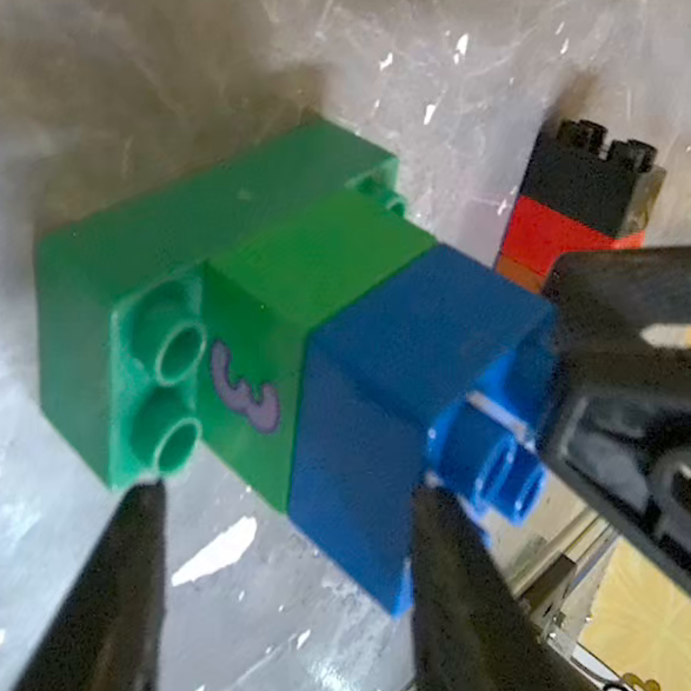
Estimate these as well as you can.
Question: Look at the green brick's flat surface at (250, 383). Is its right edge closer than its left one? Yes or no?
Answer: Yes.

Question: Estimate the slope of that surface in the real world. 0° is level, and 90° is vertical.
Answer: 86 degrees.

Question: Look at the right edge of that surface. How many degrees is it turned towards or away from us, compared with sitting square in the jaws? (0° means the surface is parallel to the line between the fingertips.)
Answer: 39 degrees towards.

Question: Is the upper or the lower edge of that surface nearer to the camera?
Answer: Upper.

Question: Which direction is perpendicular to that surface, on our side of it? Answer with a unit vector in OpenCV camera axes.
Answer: [-0.57, 0.47, -0.67]

